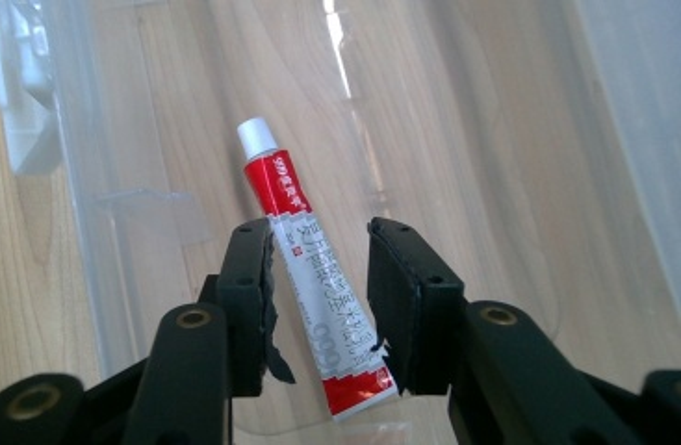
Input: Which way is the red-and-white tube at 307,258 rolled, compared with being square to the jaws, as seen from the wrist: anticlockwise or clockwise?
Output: Anticlockwise.
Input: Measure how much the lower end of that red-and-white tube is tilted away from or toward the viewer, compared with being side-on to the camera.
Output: Toward by 4°.
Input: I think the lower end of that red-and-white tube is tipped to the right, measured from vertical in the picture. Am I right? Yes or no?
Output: Yes.
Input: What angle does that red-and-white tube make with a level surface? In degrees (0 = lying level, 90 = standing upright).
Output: 5°.
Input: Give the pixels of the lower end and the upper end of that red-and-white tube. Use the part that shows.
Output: 366,409 and 252,119
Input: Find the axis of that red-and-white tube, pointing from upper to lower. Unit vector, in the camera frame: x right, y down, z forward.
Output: (0.38, 0.92, -0.12)
